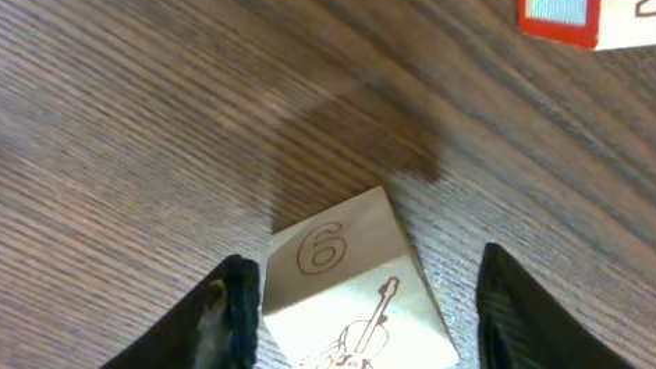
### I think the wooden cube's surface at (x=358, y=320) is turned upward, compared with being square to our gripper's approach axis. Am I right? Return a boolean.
true

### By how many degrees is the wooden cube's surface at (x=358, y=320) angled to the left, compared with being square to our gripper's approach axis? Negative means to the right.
-6

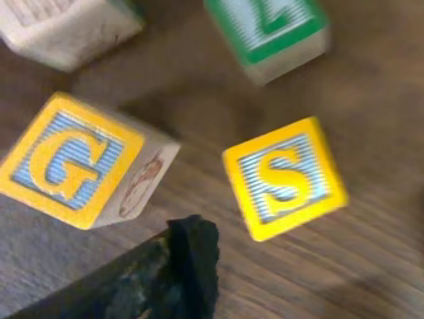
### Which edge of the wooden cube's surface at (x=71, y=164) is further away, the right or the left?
left

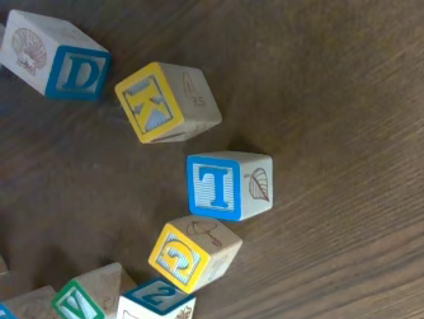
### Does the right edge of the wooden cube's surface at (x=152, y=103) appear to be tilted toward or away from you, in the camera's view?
toward

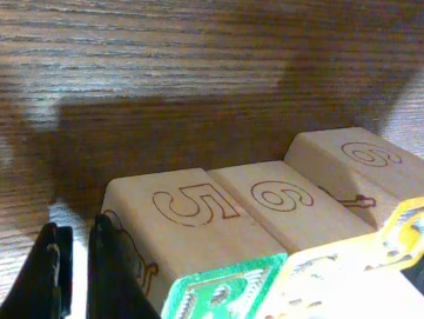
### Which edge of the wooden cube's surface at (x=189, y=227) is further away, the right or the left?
right

